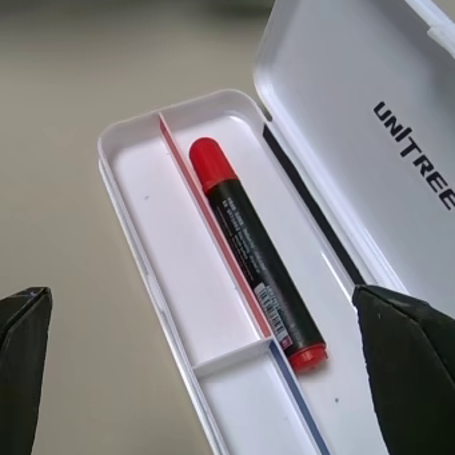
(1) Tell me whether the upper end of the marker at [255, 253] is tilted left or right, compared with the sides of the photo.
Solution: Left.
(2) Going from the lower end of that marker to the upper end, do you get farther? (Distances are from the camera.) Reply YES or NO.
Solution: YES
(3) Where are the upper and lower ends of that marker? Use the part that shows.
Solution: [197, 140] and [314, 368]
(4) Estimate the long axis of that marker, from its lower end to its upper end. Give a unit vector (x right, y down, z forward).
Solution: (-0.39, -0.78, 0.48)
